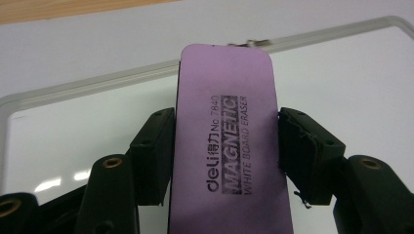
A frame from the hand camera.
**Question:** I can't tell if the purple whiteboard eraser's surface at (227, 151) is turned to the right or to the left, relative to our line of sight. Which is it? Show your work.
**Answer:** Normal (right, down, forward): (0.10, -0.40, -0.91)
Result: right

